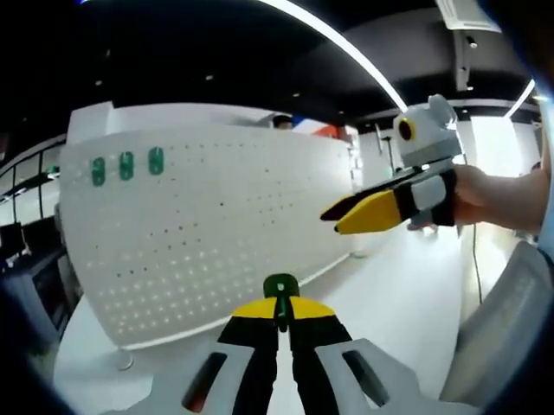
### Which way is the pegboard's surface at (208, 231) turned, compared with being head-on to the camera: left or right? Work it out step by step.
Normal (right, down, forward): [0.60, 0.03, -0.80]
Result: right

